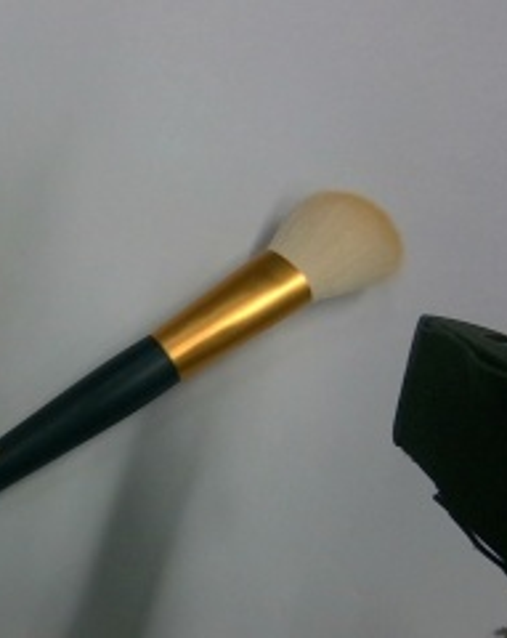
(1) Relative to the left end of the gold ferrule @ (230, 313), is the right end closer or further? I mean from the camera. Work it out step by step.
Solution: Ends: right (296, 266); left (168, 357)
Axis, left to right (right, down, forward): (0.77, -0.57, 0.29)
Result: Further
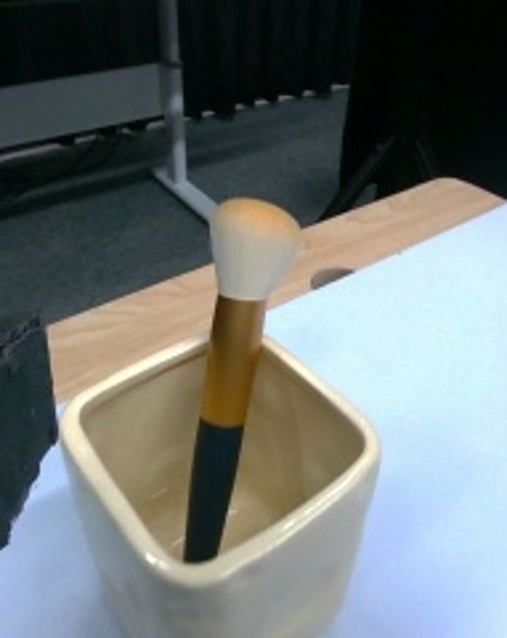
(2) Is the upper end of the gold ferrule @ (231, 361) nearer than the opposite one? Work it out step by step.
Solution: Ends: upper (242, 297); lower (221, 426)
Axis, lower to upper (right, down, forward): (0.16, -0.95, -0.28)
Result: Yes
